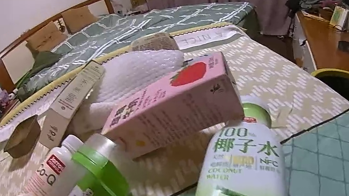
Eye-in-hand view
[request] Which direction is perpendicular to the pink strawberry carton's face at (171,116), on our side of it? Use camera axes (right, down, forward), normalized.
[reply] (-0.19, 0.49, -0.85)
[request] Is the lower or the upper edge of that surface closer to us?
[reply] Upper.
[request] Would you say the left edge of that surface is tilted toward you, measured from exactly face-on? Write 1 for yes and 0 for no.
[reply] 0
